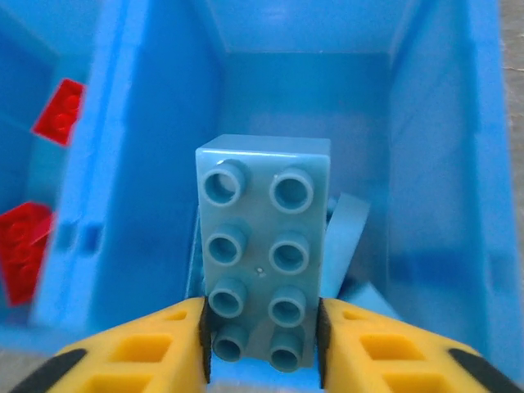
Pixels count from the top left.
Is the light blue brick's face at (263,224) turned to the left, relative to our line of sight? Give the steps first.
Normal (right, down, forward): [-0.15, 0.33, -0.93]
Result: yes

